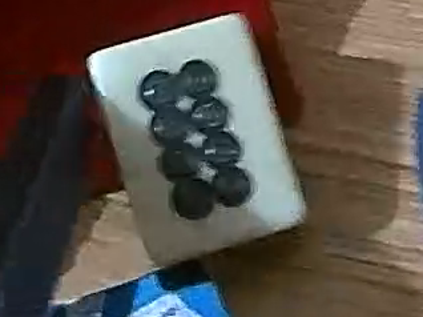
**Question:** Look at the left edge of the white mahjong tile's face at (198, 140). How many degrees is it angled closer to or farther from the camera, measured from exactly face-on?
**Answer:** Closer to the camera by 2°.

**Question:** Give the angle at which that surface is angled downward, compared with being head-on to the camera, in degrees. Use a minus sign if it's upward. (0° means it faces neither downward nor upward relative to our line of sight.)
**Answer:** 4

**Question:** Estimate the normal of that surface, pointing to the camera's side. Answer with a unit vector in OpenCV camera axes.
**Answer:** [0.04, 0.09, -1.00]

